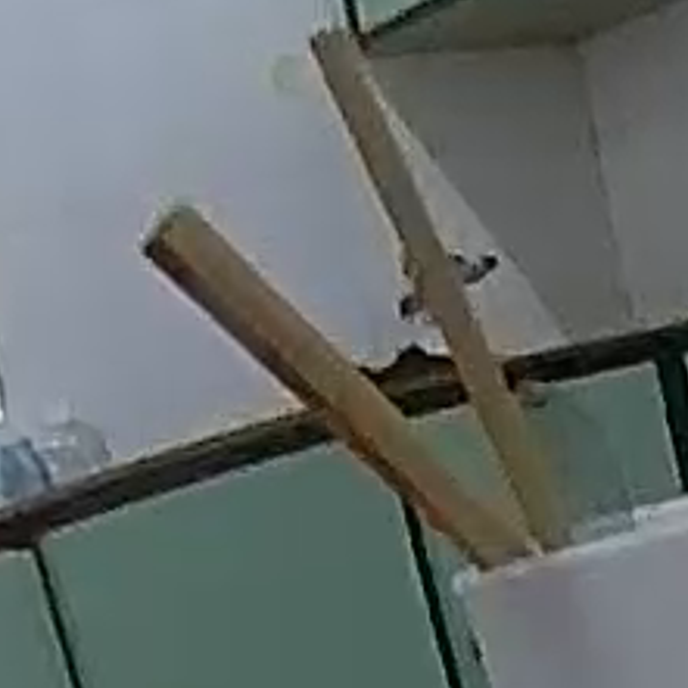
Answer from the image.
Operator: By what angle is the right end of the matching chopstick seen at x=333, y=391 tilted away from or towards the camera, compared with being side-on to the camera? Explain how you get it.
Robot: Ends: right x=510, y=568; left x=156, y=219
Axis, left to right (right, down, forward): [0.69, 0.72, 0.04]
Result: Away by 3 deg.
